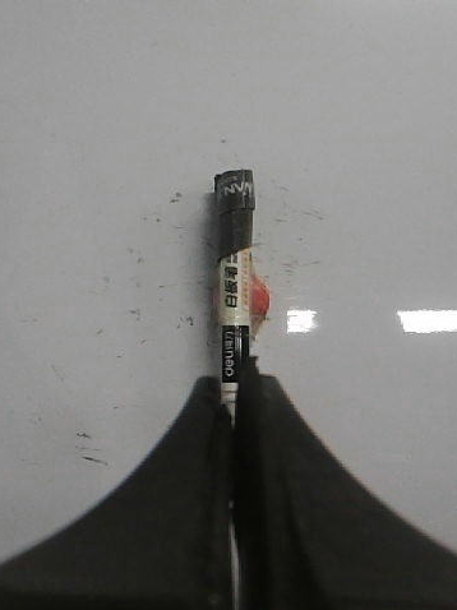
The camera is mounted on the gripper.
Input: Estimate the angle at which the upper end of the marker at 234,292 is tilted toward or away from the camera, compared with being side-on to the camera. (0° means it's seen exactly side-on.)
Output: 0°
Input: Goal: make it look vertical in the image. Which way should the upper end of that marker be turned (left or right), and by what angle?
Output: turn it 1° left
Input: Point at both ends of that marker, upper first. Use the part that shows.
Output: 236,170 and 233,415
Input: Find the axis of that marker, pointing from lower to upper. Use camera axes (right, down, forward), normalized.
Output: [0.01, -1.00, -0.02]
